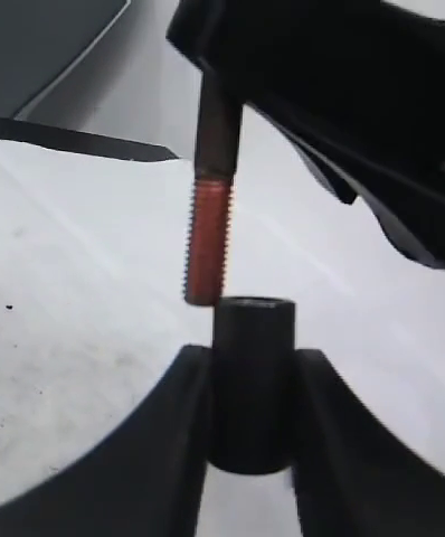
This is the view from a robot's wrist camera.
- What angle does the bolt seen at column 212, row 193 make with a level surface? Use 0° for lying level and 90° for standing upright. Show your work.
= Ends: lower column 201, row 305; upper column 224, row 76
Axis, upper to lower (right, down, forward): x=-0.10, y=0.98, z=0.17
Up: x=0.49, y=-0.79, z=-0.38
Result: 62 degrees.
